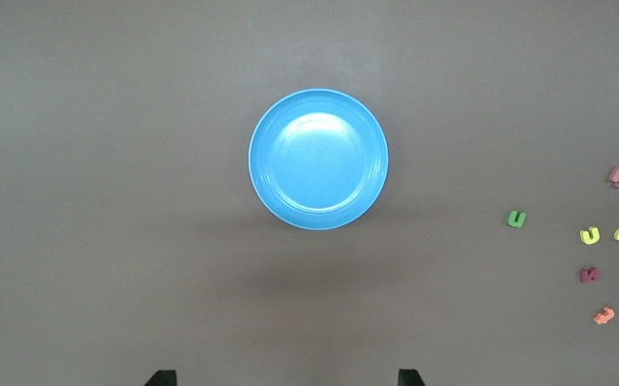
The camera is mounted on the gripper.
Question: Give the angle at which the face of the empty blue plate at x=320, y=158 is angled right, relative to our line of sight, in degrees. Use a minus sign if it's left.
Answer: 1

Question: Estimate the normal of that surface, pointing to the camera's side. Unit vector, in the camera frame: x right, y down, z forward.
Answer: [0.00, 0.14, -0.99]

